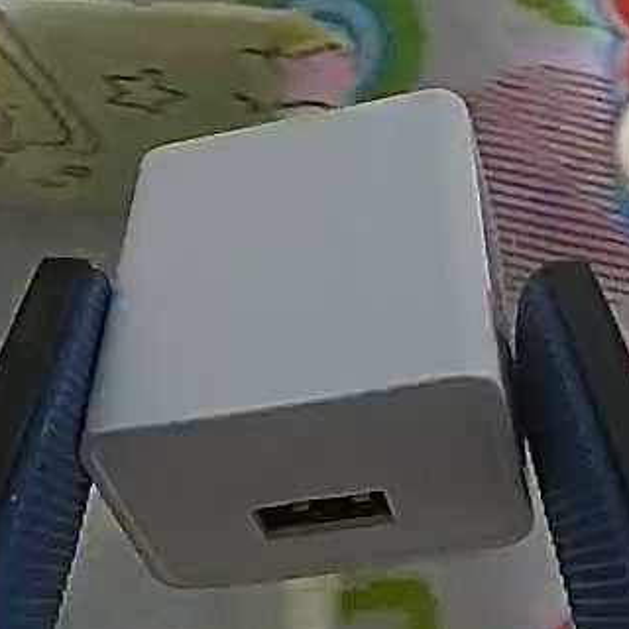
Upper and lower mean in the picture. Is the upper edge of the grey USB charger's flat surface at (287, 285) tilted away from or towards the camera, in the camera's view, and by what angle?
45 degrees away

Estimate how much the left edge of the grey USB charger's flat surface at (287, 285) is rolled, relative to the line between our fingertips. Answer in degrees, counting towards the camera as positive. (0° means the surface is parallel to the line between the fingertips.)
-10

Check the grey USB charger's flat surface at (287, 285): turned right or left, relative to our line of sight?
left

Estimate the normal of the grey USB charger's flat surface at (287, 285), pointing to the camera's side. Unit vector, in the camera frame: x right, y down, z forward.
x=-0.18, y=-0.68, z=-0.71

